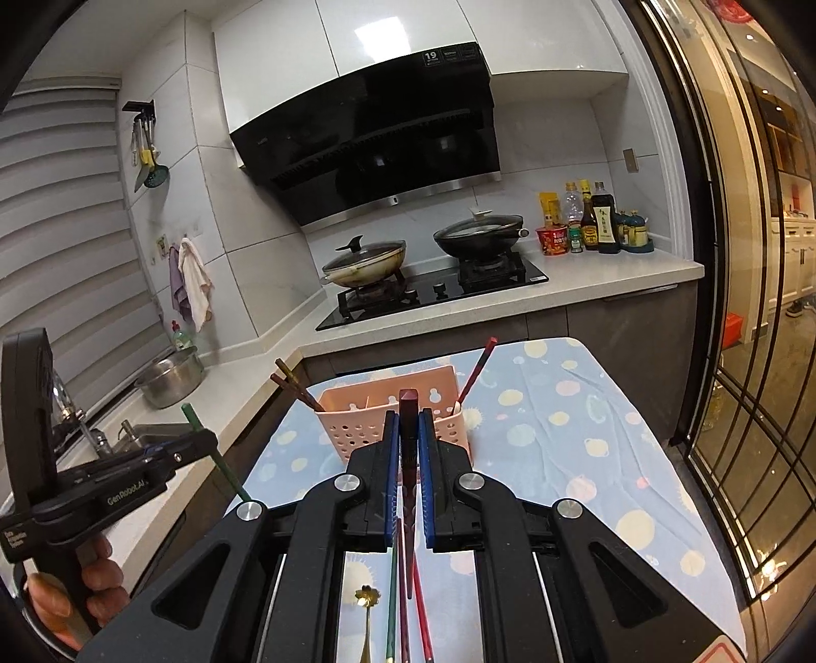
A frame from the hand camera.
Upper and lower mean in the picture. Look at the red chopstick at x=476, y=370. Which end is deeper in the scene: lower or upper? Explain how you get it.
Ends: upper x=495, y=337; lower x=458, y=403
Axis, lower to upper (right, down, forward): [0.25, -0.76, -0.60]
Result: Lower.
